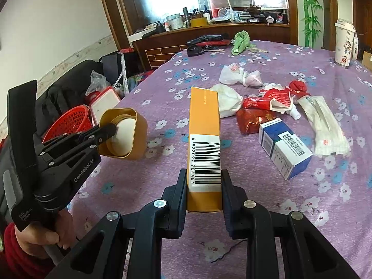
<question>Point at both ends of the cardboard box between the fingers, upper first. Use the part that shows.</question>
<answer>(x=203, y=86) and (x=206, y=212)</answer>
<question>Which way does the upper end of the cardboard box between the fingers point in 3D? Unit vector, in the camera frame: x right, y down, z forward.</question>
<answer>(0.03, -0.92, 0.40)</answer>
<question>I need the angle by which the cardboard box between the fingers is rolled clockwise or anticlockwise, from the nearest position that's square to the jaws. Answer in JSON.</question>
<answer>{"direction": "anticlockwise", "degrees": 1}</answer>
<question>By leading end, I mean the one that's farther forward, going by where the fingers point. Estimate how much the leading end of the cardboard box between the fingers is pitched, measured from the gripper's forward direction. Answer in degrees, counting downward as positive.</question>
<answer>-49</answer>
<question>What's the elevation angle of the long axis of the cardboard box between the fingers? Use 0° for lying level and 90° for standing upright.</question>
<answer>19 deg</answer>
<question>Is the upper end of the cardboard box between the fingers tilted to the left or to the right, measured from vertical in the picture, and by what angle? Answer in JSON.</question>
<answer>{"direction": "left", "degrees": 1}</answer>
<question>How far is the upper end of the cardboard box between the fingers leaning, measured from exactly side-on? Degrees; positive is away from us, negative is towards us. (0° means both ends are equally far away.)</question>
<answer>23</answer>
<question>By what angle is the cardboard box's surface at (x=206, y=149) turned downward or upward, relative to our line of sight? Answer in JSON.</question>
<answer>{"direction": "up", "degrees": 20}</answer>
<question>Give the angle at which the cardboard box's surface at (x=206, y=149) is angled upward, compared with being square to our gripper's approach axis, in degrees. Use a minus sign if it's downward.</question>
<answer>41</answer>
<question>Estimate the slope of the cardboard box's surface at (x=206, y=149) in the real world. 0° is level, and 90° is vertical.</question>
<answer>25 deg</answer>
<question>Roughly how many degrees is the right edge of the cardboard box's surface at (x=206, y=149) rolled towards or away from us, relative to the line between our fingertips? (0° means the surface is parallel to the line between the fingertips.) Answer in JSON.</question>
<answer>{"direction": "away", "degrees": 6}</answer>
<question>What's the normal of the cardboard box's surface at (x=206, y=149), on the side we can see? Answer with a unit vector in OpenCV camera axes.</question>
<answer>(0.01, -0.39, -0.92)</answer>
